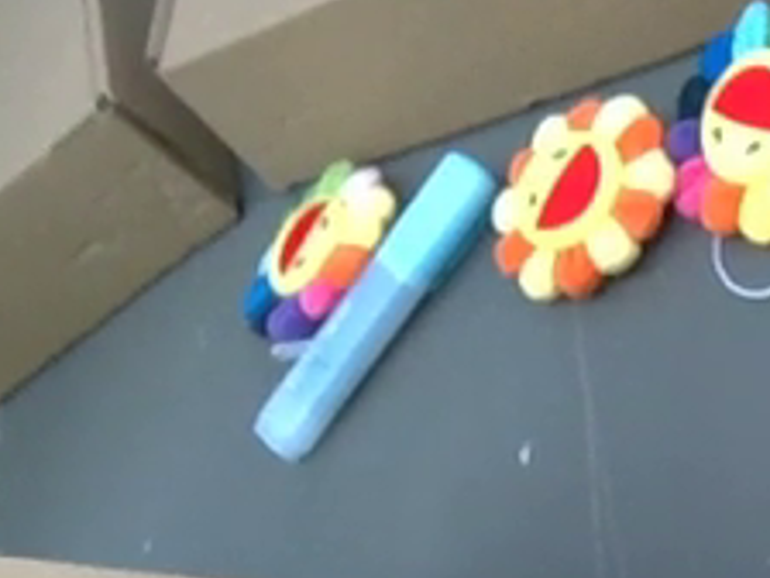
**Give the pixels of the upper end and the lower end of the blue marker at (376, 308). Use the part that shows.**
(480, 166) and (273, 451)

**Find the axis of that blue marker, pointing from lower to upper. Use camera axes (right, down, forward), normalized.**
(0.59, -0.80, -0.05)

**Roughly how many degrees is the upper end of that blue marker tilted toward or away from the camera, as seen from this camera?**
4° toward.

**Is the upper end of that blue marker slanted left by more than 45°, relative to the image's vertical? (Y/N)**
N

